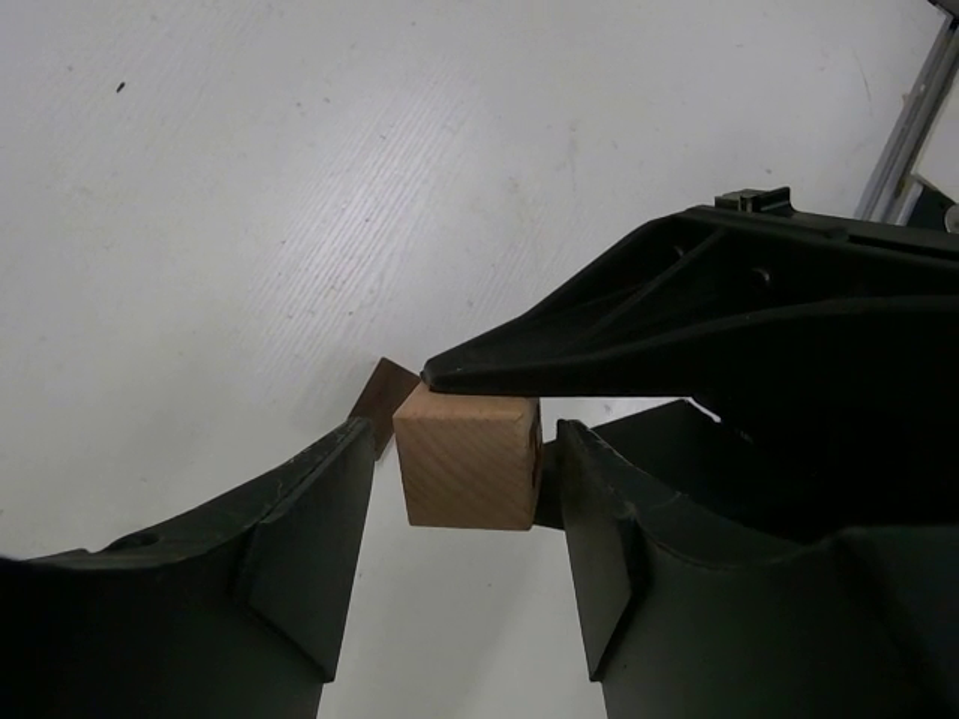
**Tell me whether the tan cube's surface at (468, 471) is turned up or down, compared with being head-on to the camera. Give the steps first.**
Normal (right, down, forward): (-0.20, 0.24, -0.95)
Result: down

